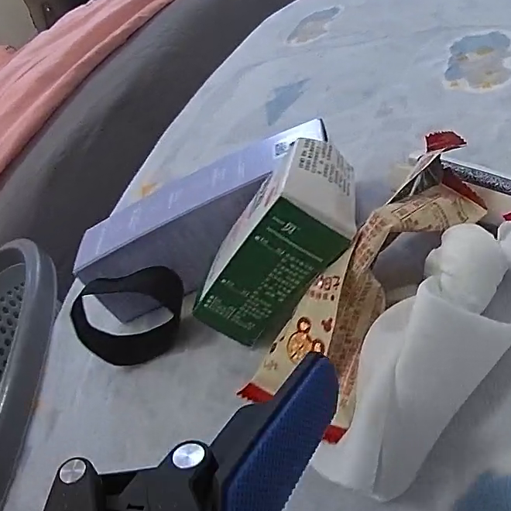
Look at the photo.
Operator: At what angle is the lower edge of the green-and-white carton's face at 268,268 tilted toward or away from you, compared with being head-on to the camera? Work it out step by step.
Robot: Normal (right, down, forward): (-0.22, 0.67, -0.71)
Result: 45° away.
